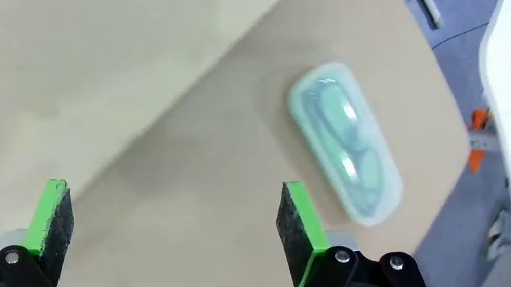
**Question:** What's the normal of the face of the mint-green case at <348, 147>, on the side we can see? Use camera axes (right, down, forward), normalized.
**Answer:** (0.51, 0.11, -0.85)

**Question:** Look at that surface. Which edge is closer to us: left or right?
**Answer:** The left edge

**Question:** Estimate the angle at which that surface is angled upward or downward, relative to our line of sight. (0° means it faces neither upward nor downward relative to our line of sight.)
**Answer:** 9° downward

